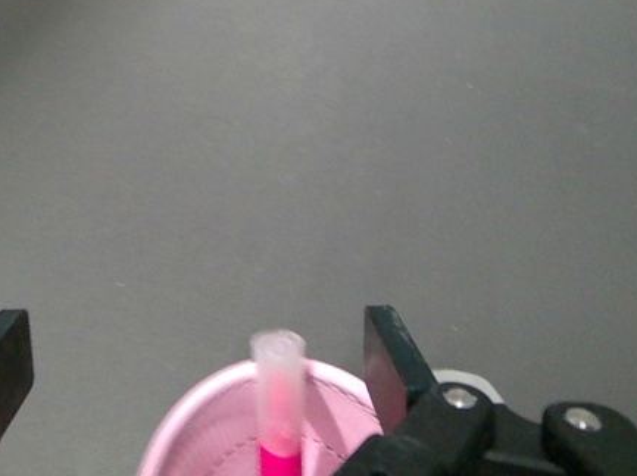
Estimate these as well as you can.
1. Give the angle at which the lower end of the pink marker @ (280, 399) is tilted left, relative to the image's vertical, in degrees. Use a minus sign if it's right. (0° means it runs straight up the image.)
-1
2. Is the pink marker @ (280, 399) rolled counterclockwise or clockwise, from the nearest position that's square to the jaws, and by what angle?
counterclockwise by 1 degree
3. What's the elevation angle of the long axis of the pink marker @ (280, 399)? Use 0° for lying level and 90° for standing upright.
54 degrees
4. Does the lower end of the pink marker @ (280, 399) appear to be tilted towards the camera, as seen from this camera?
no
